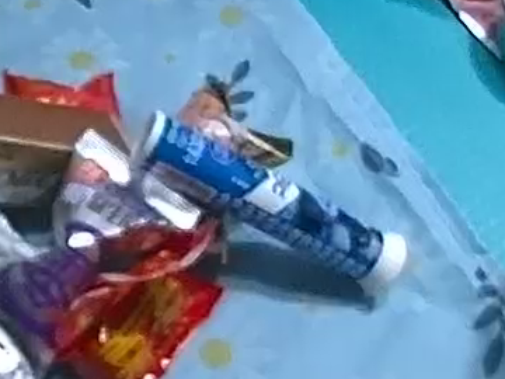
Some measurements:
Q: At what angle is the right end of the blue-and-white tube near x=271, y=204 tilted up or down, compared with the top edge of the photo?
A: 29° down
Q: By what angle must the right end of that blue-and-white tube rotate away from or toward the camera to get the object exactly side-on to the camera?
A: turn it 22° toward the camera
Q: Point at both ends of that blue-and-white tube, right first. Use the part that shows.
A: x=400, y=274 and x=142, y=134
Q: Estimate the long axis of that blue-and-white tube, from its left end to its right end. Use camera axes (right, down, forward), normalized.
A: (0.83, 0.44, 0.33)
